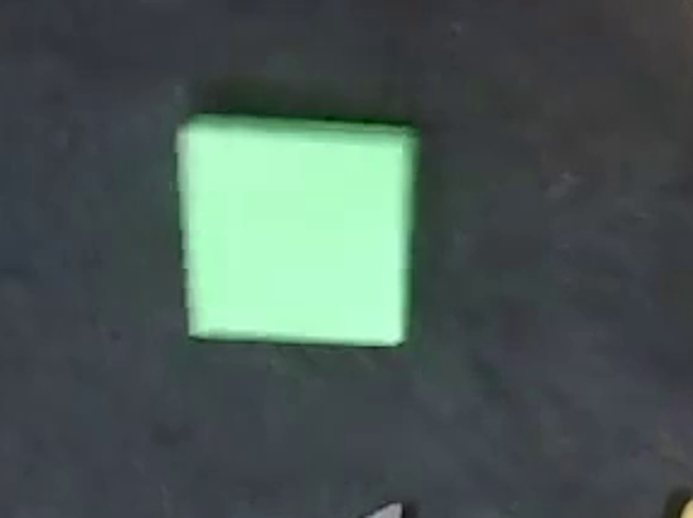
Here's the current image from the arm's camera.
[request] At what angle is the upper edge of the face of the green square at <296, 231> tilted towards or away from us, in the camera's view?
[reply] 19 deg towards.
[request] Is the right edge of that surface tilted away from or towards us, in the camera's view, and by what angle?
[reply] 10 deg towards.
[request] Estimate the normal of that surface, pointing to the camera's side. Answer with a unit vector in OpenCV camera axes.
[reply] [-0.13, 0.34, -0.93]
